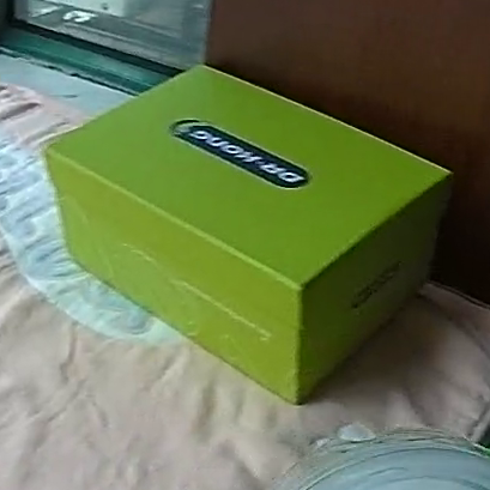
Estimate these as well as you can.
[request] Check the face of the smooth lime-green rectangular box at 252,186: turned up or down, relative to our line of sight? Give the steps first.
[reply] Normal (right, down, forward): [-0.03, -0.77, -0.63]
Result: up
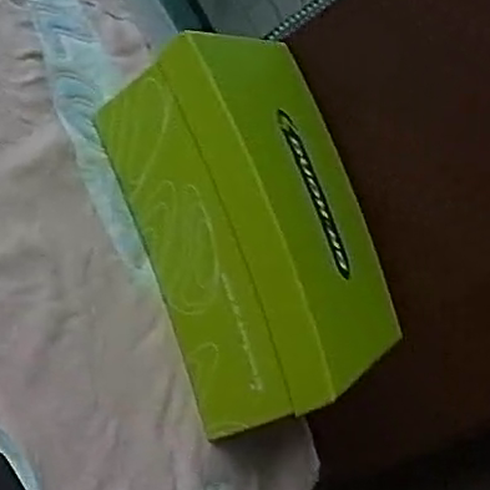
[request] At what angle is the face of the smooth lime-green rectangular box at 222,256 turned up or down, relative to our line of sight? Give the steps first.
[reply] Normal (right, down, forward): [-0.45, 0.12, -0.88]
Result: down by 9°
